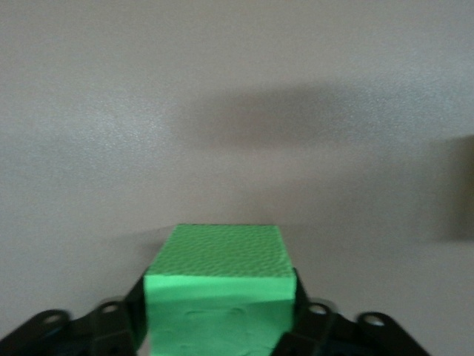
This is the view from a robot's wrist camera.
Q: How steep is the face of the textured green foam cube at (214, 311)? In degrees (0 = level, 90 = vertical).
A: 0 degrees
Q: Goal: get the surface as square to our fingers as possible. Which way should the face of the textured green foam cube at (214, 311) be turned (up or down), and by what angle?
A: Turn it 6 degrees up
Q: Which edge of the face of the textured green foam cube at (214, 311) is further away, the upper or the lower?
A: Lower
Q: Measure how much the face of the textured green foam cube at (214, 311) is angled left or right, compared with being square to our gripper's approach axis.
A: 1 degree right
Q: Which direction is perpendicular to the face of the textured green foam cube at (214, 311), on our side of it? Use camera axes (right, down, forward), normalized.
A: [0.00, 0.17, -0.99]
